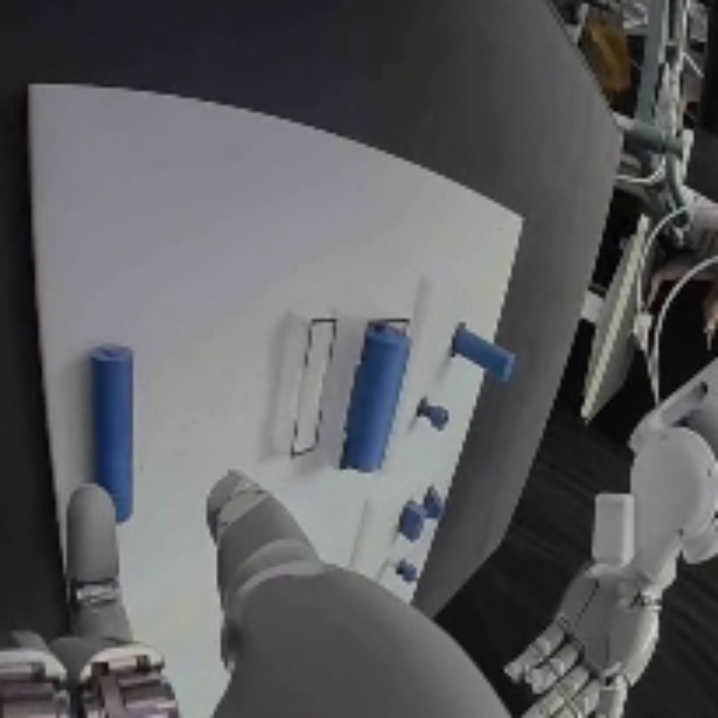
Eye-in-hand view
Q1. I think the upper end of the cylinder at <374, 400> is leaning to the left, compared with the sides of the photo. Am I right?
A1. nope

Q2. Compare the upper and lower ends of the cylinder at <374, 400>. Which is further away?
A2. lower

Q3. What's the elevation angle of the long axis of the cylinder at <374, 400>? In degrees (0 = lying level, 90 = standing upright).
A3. 3°

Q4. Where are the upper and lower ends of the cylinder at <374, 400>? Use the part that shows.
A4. <390, 326> and <357, 472>

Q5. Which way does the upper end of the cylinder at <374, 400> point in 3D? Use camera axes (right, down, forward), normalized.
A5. (0.23, -0.93, -0.28)

